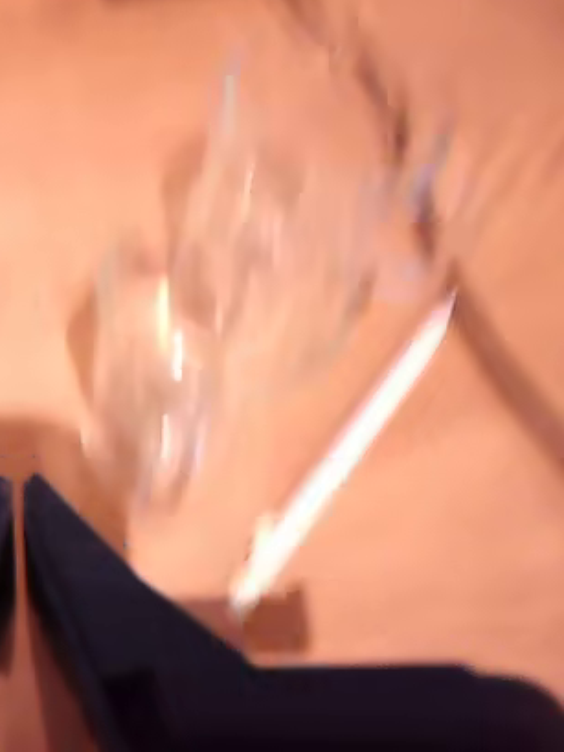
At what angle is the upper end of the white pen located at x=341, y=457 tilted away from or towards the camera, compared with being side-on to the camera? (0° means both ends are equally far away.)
away from the camera by 29 deg
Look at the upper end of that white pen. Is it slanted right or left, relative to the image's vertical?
right
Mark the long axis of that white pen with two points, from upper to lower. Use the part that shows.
x=460, y=296 and x=229, y=610
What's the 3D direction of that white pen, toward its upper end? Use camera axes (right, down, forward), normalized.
[0.53, -0.69, 0.50]
